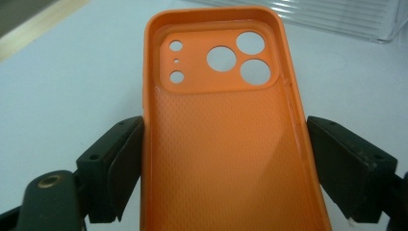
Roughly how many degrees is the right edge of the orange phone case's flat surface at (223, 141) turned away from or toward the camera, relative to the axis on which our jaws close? 0 degrees
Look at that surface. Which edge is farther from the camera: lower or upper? upper
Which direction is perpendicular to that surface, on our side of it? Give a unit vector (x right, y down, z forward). (0.00, -0.32, -0.95)
